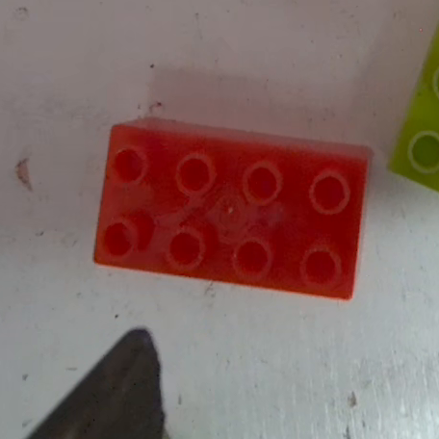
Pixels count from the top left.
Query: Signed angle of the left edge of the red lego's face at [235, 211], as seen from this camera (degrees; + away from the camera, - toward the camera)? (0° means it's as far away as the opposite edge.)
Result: 14
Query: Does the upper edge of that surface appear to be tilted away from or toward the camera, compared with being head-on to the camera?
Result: toward
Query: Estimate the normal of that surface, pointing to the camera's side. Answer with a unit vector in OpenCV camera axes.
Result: [-0.26, 0.23, -0.94]
